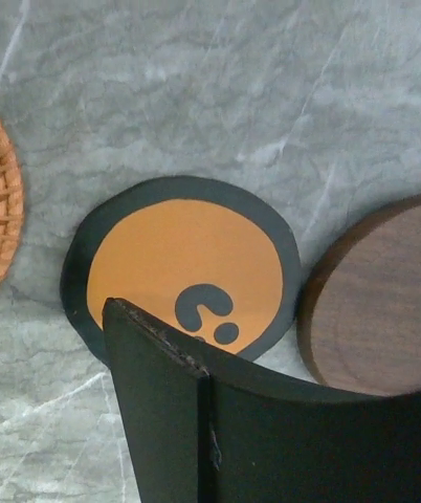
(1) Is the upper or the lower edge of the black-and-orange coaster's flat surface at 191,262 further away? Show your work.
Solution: Normal (right, down, forward): x=0.45, y=0.30, z=-0.84
Result: the lower edge
